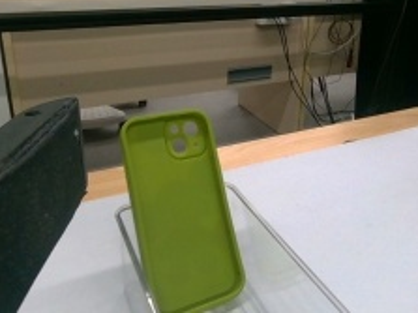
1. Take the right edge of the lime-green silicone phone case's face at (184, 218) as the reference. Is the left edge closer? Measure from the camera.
yes
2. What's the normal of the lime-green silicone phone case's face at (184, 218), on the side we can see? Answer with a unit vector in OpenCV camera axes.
x=0.33, y=-0.13, z=-0.93
